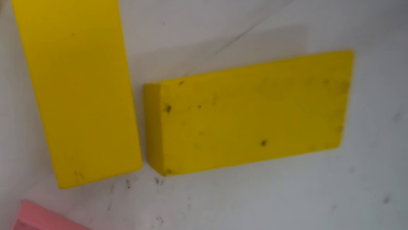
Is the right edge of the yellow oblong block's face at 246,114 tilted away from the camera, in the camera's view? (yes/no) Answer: Yes
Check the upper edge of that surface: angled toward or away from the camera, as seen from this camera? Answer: Toward the camera
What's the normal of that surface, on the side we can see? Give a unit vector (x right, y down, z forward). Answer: (0.51, 0.13, -0.85)
